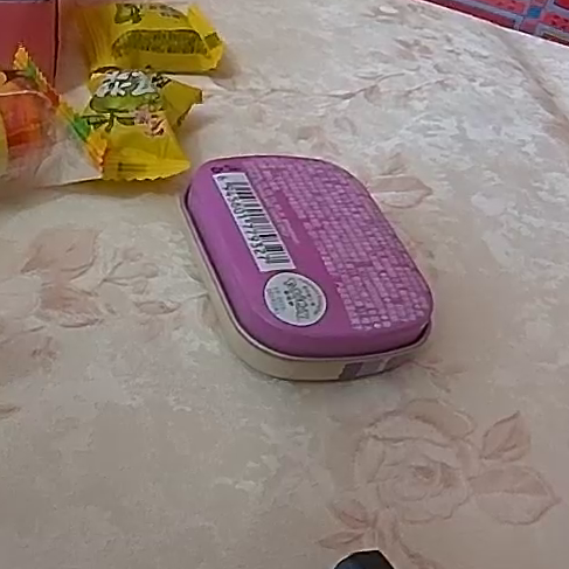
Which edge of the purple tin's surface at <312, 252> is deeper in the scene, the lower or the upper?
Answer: Upper
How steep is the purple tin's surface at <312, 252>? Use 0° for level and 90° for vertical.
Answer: 2 degrees
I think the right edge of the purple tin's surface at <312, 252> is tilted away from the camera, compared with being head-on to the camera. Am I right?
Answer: Yes
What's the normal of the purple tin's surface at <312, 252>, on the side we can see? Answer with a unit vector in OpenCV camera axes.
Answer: [0.29, -0.67, -0.69]
